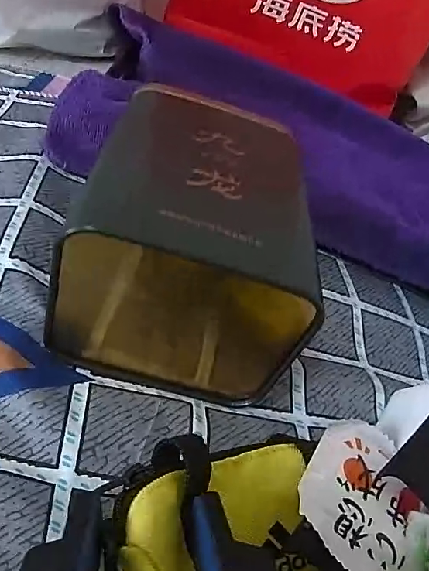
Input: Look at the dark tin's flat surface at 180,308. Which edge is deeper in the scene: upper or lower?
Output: the lower edge
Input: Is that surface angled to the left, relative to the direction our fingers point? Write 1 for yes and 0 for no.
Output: 1
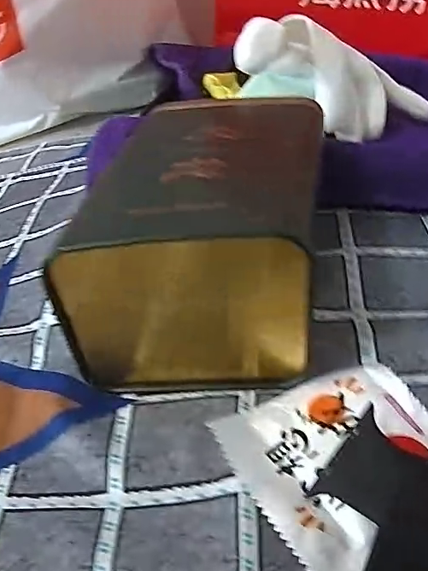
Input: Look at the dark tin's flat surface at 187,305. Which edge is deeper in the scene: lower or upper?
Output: the lower edge
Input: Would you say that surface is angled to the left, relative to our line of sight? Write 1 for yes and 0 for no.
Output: 1
